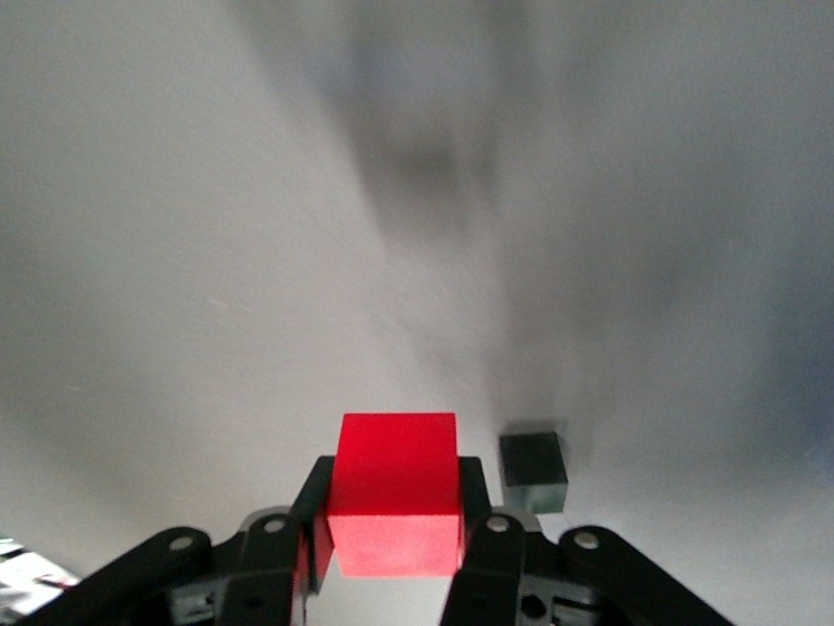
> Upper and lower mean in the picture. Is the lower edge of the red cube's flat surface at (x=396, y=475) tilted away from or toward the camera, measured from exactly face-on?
toward
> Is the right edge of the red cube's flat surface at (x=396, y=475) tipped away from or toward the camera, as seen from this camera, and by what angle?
toward by 6 deg
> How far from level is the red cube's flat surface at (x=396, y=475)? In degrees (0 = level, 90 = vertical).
85 deg
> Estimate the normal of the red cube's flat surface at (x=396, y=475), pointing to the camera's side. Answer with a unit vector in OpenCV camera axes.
[-0.06, -0.71, -0.70]
